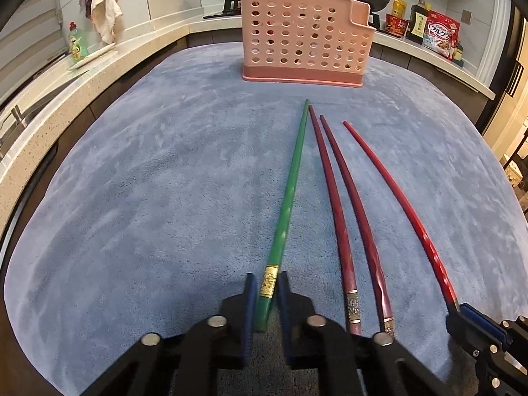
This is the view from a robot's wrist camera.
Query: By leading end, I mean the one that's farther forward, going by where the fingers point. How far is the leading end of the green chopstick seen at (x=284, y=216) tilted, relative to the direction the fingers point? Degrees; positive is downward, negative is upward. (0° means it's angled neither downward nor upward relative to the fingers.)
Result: -44
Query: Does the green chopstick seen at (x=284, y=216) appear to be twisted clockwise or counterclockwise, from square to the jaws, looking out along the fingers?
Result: Clockwise.
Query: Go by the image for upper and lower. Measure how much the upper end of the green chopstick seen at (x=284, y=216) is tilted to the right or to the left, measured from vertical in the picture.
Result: 12 degrees to the right.
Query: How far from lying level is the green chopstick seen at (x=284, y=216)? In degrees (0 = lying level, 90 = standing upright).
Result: 0 degrees.
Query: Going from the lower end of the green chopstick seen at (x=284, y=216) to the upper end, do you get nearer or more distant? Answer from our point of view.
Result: More distant.
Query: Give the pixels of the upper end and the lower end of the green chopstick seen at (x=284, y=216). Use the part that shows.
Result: (x=307, y=99) and (x=258, y=331)
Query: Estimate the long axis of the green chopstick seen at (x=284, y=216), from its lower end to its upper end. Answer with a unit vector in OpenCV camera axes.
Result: (0.23, -0.78, 0.58)
